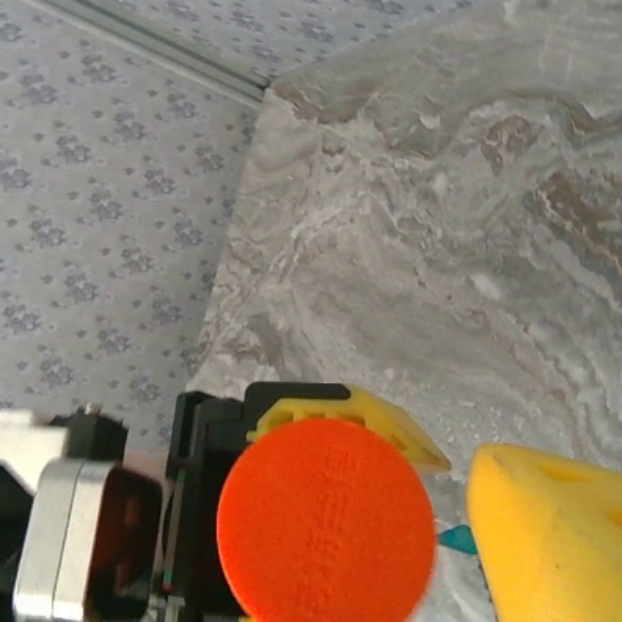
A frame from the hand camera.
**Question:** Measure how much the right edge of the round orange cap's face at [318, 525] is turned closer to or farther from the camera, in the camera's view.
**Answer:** 1 deg farther

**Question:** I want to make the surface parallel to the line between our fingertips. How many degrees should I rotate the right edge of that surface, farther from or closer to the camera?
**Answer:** turn it 6 deg farther from the camera

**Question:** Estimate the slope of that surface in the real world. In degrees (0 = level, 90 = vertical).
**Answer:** 51 deg

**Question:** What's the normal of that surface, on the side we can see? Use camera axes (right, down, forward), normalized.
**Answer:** [0.01, -0.38, -0.92]

